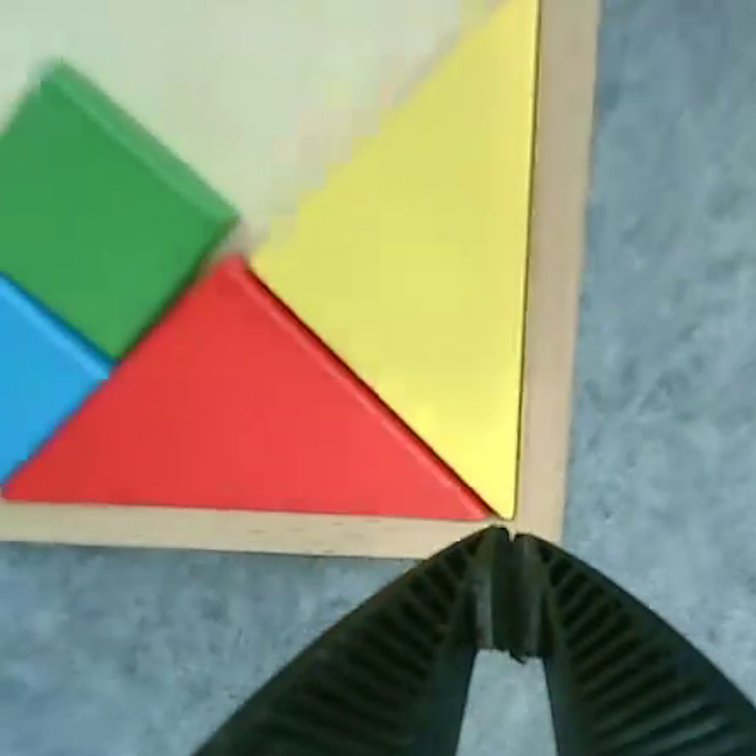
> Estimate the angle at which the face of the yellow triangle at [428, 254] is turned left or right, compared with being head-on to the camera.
6 degrees left.
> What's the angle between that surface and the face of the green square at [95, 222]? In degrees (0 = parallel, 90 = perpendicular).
6 degrees.
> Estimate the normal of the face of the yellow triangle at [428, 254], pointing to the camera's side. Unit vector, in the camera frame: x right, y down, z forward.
(-0.17, 0.22, -0.96)
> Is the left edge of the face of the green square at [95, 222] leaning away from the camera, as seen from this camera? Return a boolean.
True
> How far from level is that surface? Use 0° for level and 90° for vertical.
2 degrees.
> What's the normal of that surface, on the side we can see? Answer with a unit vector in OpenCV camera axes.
(-0.24, 0.28, -0.93)
